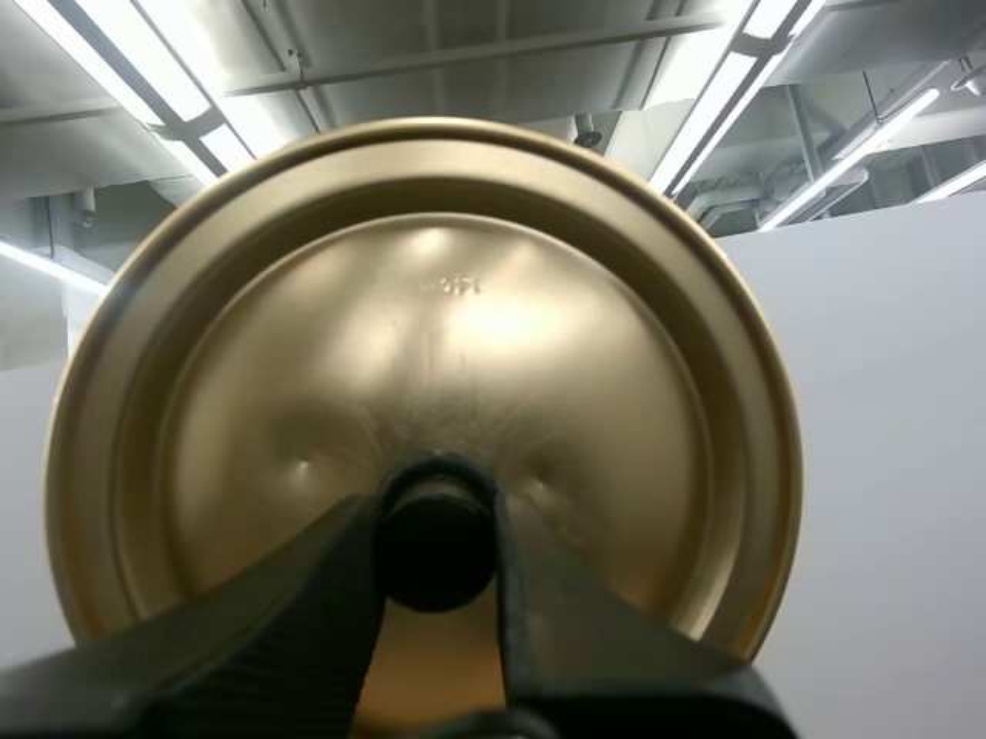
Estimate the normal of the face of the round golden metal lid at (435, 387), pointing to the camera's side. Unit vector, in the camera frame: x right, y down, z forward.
x=0.04, y=0.03, z=-1.00
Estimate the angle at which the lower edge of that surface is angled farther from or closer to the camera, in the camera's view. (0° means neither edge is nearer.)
farther from the camera by 3 degrees
